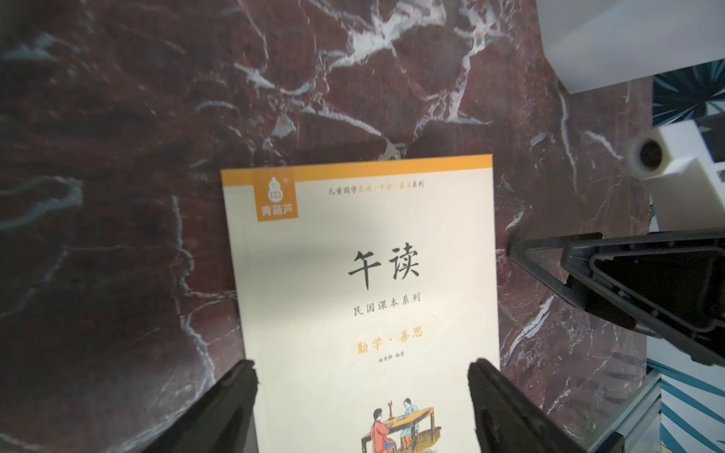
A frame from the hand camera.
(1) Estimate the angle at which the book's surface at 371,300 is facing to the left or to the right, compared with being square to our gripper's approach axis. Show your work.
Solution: Normal (right, down, forward): x=0.48, y=0.02, z=-0.88
Fingers: x=0.00, y=-0.46, z=0.89
Result: 31° right
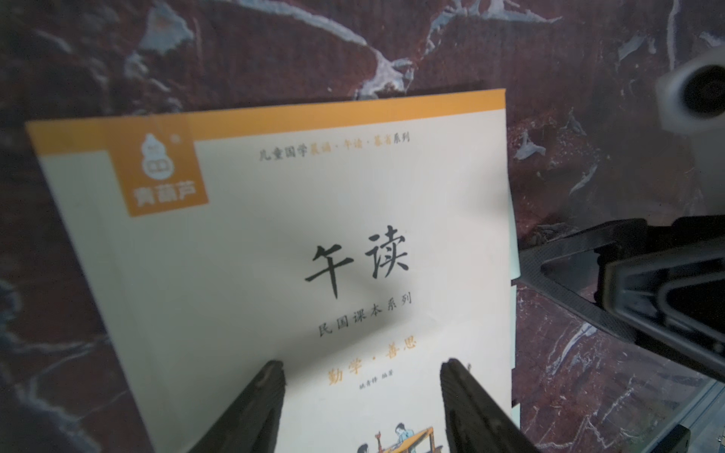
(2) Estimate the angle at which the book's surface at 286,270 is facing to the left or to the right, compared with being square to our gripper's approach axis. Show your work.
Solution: Normal (right, down, forward): x=0.39, y=0.15, z=-0.91
Fingers: x=0.00, y=-0.46, z=0.89
Result: 24° right
